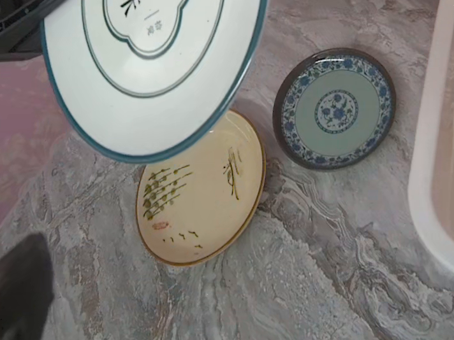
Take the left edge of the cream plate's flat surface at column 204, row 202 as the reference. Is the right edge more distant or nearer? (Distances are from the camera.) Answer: Nearer.
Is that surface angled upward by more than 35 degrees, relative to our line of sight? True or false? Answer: False.
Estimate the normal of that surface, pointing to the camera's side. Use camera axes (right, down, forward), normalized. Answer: [-0.47, -0.38, -0.80]
